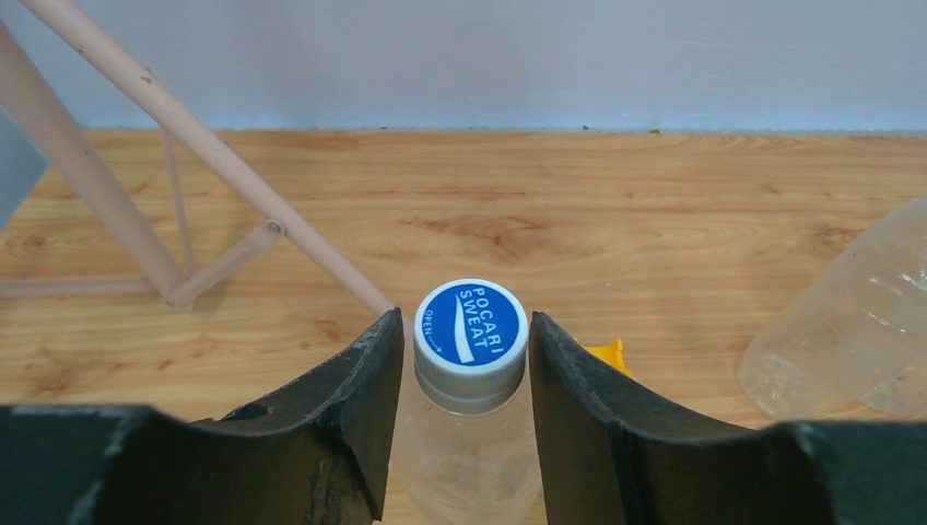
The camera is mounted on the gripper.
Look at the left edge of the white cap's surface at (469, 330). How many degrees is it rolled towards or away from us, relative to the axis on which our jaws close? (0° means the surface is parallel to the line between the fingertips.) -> 0°
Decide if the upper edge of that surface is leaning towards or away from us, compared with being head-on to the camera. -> Away
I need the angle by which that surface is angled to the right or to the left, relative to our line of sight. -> 1° right
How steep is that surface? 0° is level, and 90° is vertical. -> 1°
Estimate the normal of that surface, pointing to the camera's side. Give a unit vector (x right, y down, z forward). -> [0.01, -0.63, -0.78]
